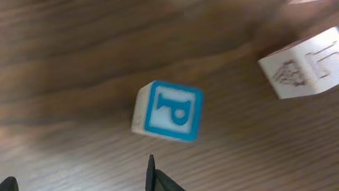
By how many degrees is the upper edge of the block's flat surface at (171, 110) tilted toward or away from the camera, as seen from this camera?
Away by 4 deg.
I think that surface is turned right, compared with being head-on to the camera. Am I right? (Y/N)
Y
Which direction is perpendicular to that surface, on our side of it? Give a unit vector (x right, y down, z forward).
x=0.33, y=-0.12, z=-0.94
